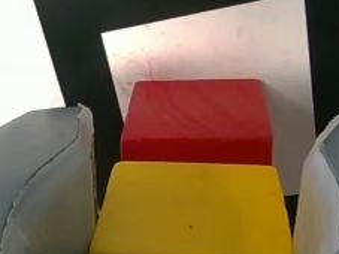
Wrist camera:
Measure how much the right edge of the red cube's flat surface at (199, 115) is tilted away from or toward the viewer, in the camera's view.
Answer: toward by 3 degrees
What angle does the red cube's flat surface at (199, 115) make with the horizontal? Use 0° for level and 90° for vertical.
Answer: 89 degrees
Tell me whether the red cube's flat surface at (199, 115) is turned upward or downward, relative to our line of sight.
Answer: up
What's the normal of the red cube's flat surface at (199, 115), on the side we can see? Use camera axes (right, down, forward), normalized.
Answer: x=-0.05, y=-0.88, z=-0.46
